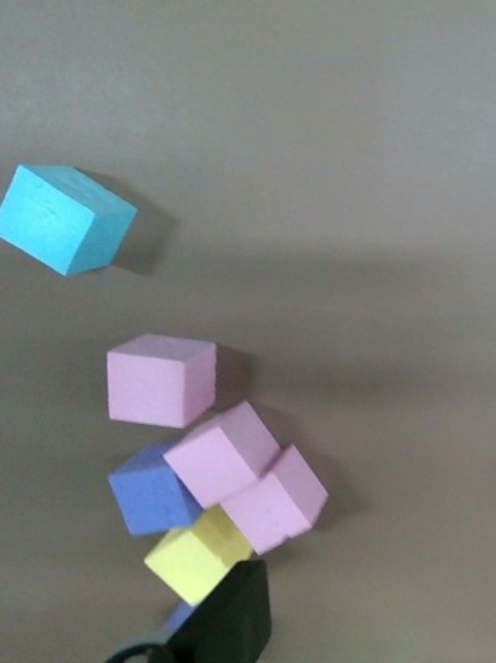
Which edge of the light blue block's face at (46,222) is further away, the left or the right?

The left edge

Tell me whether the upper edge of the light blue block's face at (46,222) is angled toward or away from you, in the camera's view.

Toward me

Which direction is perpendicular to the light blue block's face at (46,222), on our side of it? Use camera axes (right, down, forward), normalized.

[-0.35, 0.27, -0.90]

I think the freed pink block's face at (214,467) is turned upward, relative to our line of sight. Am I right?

No

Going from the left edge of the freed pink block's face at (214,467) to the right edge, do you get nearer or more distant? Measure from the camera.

Nearer

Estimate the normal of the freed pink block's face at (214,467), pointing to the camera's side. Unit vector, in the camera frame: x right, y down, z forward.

[-0.39, 0.25, -0.89]

